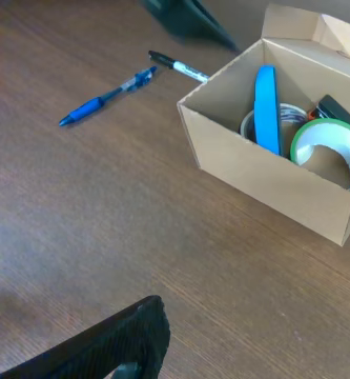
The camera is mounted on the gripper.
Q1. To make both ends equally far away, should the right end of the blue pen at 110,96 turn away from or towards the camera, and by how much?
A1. Turn it 18 degrees towards the camera.

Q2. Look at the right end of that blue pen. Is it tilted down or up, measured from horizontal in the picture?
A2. Up.

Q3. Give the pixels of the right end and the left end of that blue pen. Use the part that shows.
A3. 158,69 and 58,124

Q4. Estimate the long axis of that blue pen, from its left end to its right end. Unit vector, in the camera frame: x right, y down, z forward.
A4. x=0.72, y=-0.64, z=0.27

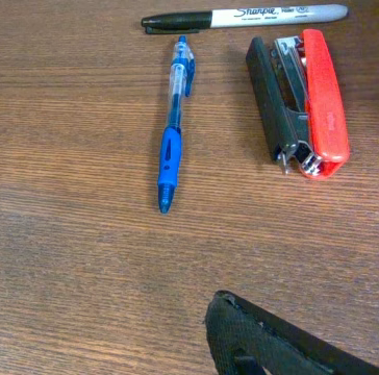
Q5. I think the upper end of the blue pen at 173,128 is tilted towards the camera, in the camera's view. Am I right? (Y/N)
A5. N

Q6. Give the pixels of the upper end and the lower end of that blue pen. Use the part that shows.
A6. 185,35 and 163,213

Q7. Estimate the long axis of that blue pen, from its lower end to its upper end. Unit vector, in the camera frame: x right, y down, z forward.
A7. x=0.07, y=-0.85, z=0.52

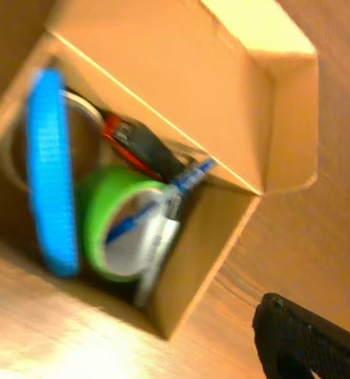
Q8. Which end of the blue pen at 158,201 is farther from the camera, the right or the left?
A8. Left.

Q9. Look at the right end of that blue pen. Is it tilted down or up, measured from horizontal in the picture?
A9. Up.

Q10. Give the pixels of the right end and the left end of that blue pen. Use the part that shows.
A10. 213,160 and 105,241

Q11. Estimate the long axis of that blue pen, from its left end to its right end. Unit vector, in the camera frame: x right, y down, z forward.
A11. x=0.73, y=-0.56, z=-0.39

